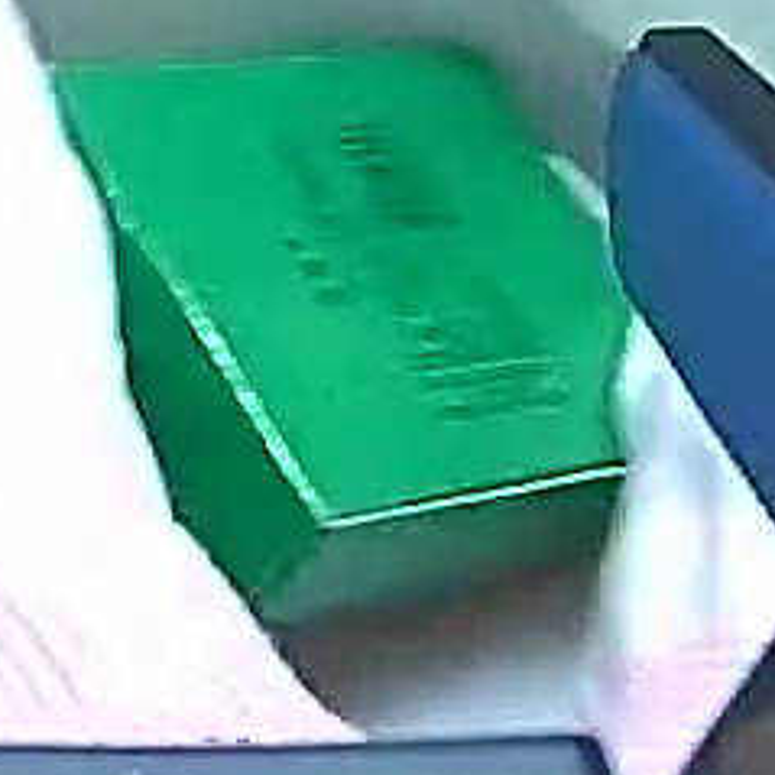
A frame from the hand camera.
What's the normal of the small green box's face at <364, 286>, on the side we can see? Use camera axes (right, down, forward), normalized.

(0.32, -0.64, -0.70)

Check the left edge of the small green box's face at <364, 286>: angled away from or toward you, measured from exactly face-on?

toward me

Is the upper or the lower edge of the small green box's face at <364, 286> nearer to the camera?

the lower edge

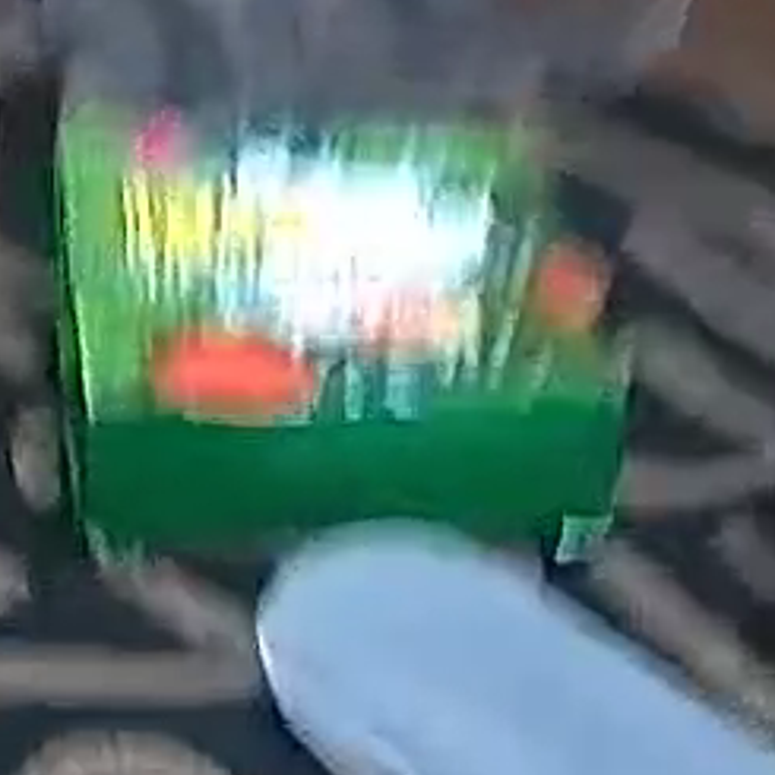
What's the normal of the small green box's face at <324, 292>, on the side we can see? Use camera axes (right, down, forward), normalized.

(0.07, -0.77, -0.63)

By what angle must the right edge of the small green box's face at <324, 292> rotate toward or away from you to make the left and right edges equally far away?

turn it 5 degrees toward me

